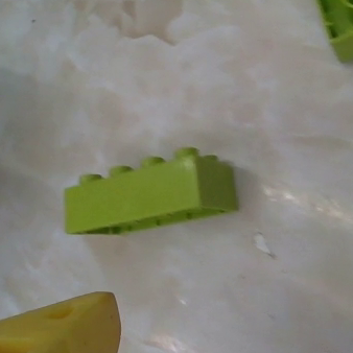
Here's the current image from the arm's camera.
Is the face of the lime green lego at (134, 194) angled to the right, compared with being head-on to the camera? No
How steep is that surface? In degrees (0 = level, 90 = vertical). 1°
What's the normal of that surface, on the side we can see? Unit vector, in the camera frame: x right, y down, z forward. [-0.55, -0.14, -0.82]
